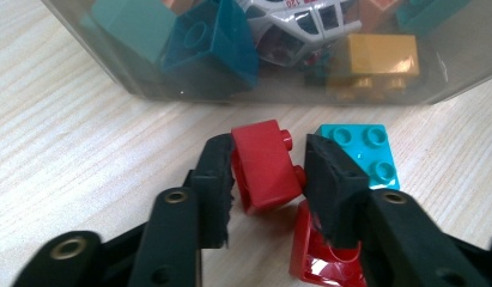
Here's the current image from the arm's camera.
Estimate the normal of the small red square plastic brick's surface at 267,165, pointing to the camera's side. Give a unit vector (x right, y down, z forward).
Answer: x=0.02, y=-0.43, z=-0.90
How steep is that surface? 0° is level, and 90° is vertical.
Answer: 5°.
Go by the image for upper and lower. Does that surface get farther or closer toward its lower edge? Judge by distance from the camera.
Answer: Closer.
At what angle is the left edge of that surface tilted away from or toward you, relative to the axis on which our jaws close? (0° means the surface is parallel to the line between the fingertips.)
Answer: Toward by 1°.
